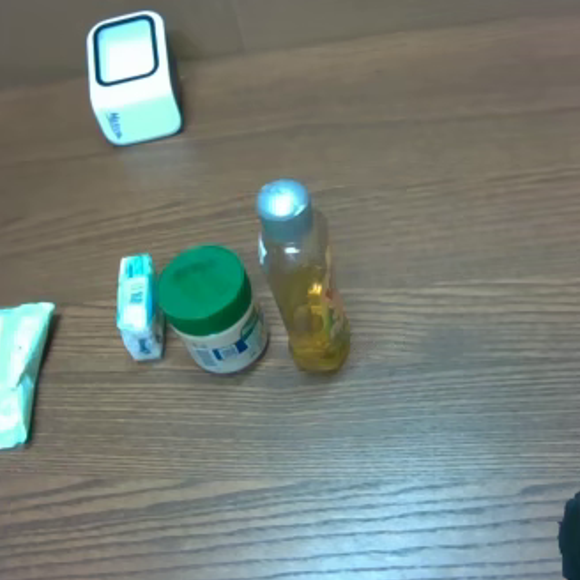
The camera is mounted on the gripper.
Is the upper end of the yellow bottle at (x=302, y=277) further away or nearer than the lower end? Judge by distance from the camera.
nearer
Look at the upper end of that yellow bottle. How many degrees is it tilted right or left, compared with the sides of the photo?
17 deg left
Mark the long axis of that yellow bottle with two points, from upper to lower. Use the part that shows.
(x=273, y=182) and (x=330, y=371)
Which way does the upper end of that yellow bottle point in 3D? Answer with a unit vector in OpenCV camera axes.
x=-0.22, y=-0.66, z=-0.71
